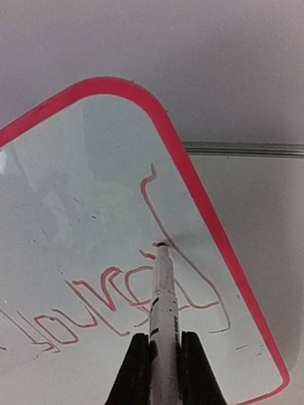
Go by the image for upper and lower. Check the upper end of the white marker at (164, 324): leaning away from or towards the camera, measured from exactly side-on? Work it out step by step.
Ends: upper (164, 243); lower (163, 404)
Axis, lower to upper (right, down, forward): [0.04, -0.30, 0.95]
Result: Away.

